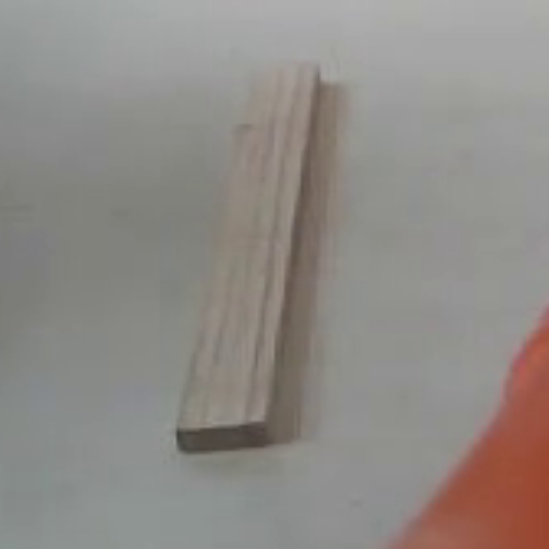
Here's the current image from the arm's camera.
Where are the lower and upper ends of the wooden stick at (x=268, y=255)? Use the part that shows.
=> (x=233, y=456) and (x=300, y=65)
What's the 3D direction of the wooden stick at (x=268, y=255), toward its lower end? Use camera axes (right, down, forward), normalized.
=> [-0.10, 0.72, -0.69]
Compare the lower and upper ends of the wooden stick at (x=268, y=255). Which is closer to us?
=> lower
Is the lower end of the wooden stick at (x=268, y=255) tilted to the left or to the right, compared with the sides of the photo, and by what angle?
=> 10° left
